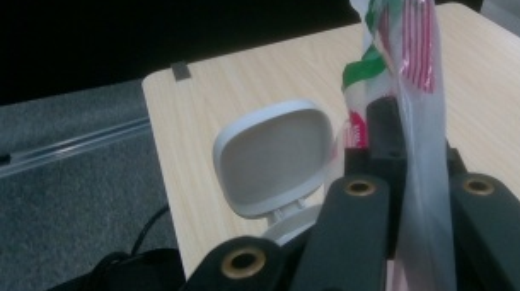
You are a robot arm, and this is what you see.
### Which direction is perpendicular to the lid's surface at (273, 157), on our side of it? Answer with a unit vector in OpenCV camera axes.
[0.40, 0.60, -0.69]

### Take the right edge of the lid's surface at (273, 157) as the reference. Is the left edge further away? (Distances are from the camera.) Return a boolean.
false

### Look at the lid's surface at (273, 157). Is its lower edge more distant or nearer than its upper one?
more distant

